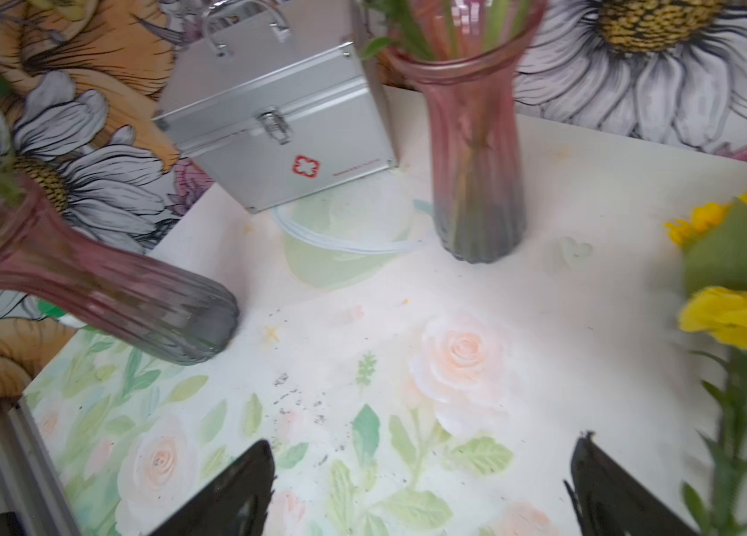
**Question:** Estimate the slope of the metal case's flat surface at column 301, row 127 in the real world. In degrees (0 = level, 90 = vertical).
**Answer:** 90°

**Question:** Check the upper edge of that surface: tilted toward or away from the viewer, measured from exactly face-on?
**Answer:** toward

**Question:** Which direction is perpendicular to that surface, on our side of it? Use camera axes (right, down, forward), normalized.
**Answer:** [0.11, 0.85, -0.52]

